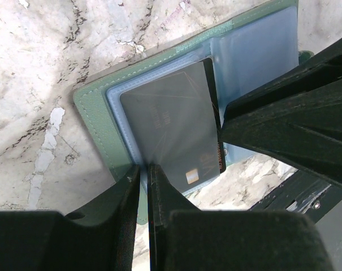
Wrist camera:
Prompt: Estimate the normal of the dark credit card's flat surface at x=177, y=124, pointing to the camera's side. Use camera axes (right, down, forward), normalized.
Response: (0.47, 0.35, -0.81)

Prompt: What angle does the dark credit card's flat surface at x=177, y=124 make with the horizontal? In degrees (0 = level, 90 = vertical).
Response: 3°.

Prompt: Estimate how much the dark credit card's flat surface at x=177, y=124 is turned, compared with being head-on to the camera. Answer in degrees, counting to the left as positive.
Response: -31

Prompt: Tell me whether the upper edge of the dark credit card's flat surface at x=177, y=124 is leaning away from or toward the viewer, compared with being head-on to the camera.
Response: Toward the viewer.

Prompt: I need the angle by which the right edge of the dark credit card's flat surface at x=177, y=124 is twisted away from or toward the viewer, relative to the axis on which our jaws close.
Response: 24° away from the viewer.

